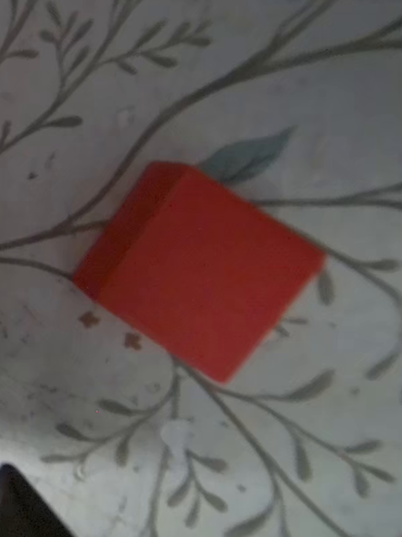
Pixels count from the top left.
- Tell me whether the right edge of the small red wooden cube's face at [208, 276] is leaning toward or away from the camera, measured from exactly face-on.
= away from the camera
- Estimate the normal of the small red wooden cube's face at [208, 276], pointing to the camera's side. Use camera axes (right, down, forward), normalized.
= [0.46, 0.25, -0.85]
